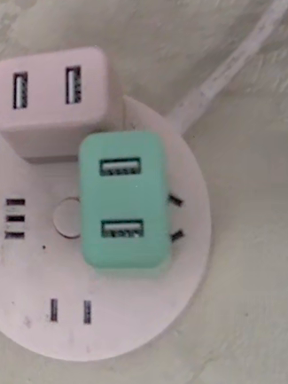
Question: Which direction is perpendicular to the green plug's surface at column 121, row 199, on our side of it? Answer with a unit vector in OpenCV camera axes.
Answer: x=-0.04, y=-0.17, z=-0.98

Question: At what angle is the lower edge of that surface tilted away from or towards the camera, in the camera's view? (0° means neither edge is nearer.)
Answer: Towards the camera by 9°

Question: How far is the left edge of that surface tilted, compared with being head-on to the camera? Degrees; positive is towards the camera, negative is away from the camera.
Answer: -4

